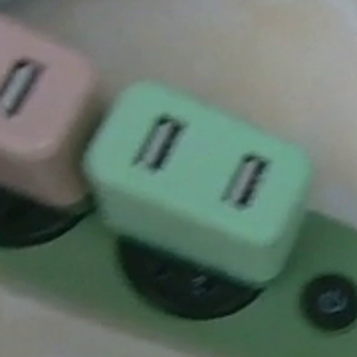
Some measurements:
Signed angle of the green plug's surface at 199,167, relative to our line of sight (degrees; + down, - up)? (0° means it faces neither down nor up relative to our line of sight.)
-18
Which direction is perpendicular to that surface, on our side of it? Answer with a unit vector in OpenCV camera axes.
[-0.06, -0.30, -0.95]
